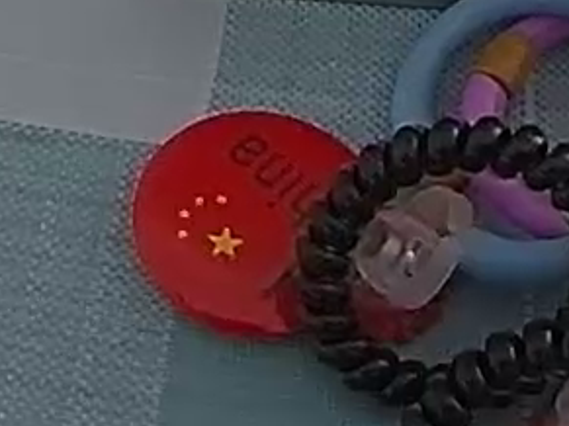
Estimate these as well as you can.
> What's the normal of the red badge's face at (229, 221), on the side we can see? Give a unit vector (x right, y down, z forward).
[0.03, -0.40, -0.92]
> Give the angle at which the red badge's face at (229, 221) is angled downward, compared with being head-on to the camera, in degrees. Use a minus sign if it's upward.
-23
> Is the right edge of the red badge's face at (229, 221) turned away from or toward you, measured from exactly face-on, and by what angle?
0 deg.
